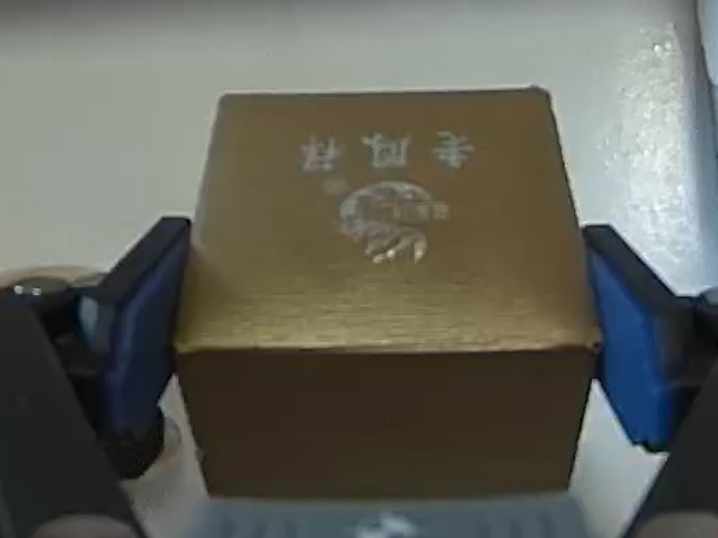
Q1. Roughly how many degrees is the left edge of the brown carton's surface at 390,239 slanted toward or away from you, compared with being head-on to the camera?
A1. away from me by 2°

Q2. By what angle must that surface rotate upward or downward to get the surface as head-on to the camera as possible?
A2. turn it downward by 37°

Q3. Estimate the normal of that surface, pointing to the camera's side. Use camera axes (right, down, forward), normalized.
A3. [-0.05, -0.58, -0.81]

